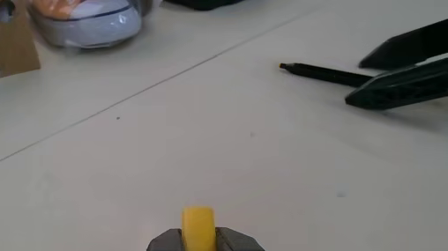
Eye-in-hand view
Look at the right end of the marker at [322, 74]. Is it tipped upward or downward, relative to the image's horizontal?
downward
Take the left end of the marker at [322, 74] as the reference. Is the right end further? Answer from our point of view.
no
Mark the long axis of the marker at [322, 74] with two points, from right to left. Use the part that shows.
[369, 83] and [279, 65]
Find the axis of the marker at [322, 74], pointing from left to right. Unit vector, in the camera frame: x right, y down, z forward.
(0.85, 0.28, -0.45)
